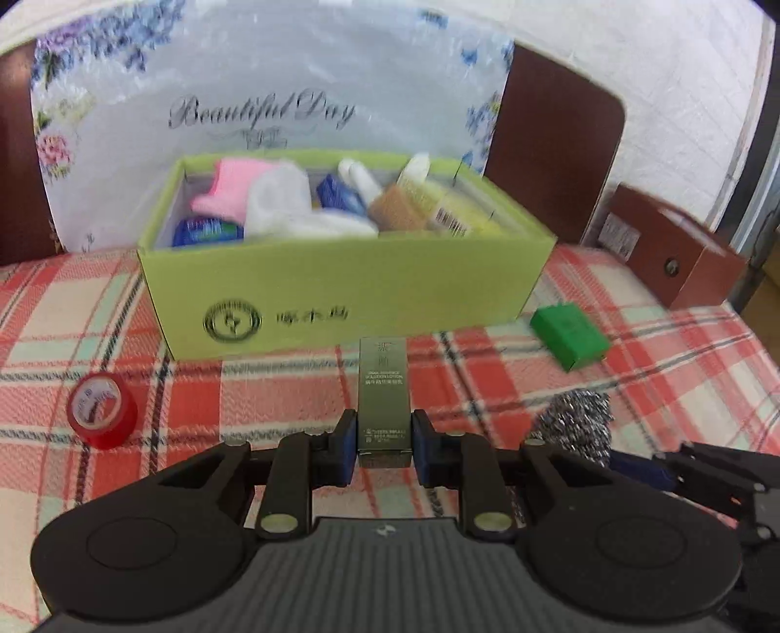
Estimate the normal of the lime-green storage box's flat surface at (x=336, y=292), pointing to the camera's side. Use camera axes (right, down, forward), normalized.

[0.32, 0.69, -0.64]

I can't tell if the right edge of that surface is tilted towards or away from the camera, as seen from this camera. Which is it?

Away.

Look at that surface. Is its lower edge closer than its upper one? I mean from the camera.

Nope.

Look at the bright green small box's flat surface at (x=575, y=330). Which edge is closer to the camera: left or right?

Left.

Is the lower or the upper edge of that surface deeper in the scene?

Upper.

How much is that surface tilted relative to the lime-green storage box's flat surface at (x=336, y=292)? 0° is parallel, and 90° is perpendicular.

88 deg.

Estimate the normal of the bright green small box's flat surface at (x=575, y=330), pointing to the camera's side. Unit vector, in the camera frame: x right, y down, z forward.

[0.21, -0.69, -0.69]

